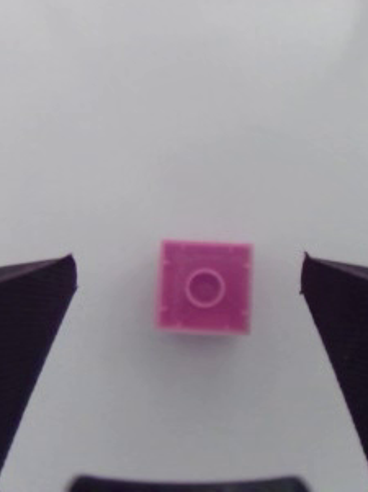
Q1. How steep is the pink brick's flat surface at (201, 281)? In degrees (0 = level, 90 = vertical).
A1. 3°

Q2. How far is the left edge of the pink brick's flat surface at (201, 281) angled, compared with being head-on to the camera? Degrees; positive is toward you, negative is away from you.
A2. -2

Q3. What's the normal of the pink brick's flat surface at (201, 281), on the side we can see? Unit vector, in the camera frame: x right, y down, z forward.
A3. (-0.08, -0.06, -1.00)

